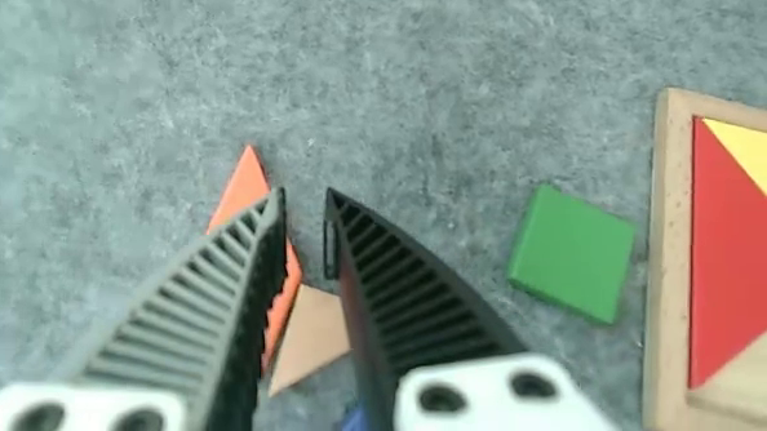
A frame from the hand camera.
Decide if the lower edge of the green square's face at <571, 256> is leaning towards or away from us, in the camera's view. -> towards us
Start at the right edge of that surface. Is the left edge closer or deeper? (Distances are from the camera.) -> closer
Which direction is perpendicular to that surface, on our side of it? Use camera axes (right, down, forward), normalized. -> x=0.09, y=-0.21, z=-0.97
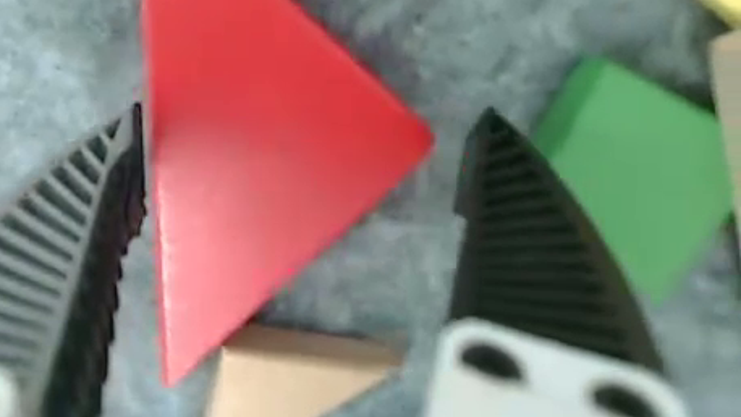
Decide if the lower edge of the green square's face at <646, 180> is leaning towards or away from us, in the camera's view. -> away from us
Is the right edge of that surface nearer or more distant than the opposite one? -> more distant
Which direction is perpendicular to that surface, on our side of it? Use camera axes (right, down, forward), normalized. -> x=0.20, y=0.51, z=-0.83
